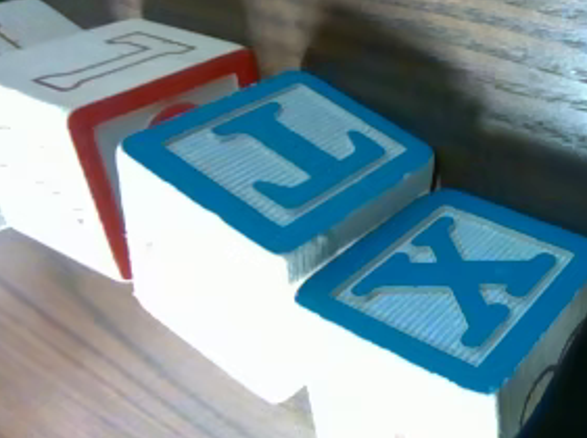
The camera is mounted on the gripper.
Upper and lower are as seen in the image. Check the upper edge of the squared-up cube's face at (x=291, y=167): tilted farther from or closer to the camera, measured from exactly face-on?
Farther from the camera
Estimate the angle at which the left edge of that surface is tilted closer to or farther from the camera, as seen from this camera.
Farther from the camera by 6 degrees
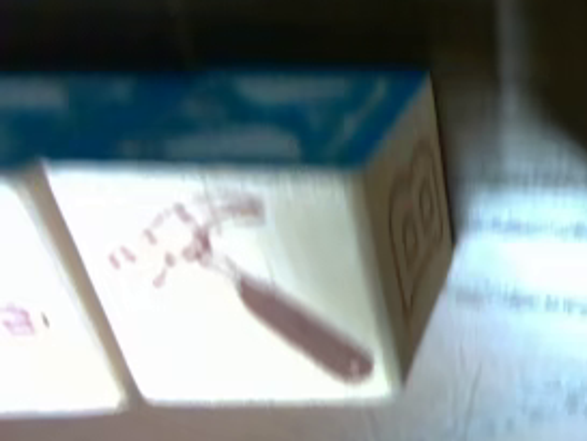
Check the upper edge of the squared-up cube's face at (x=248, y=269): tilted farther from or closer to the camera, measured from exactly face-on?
Closer to the camera
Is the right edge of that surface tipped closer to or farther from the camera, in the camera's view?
Closer to the camera
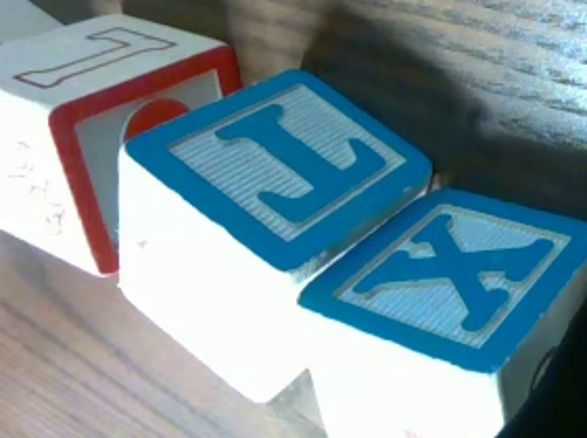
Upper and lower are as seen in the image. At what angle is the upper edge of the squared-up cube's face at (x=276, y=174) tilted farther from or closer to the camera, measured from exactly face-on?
Farther from the camera by 43 degrees
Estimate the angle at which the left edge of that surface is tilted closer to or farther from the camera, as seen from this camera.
Closer to the camera by 1 degree
